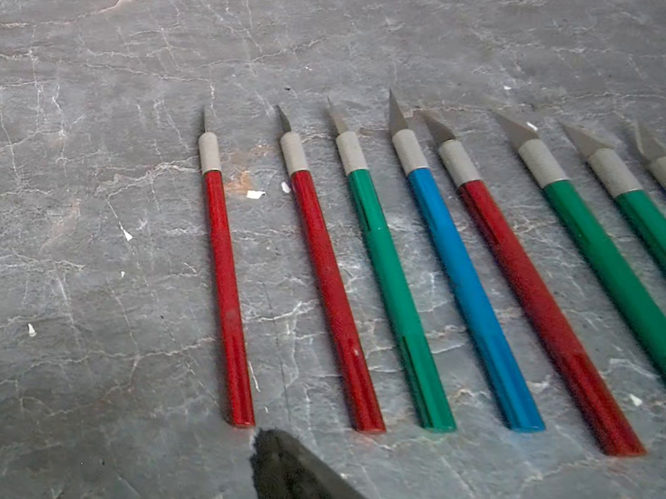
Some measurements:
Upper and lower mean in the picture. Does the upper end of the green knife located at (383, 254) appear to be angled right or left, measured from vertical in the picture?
left
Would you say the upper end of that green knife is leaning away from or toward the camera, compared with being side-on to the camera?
away from the camera
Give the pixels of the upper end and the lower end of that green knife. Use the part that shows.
(334, 102) and (439, 431)
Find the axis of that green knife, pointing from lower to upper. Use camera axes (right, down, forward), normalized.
[-0.18, -0.86, 0.47]
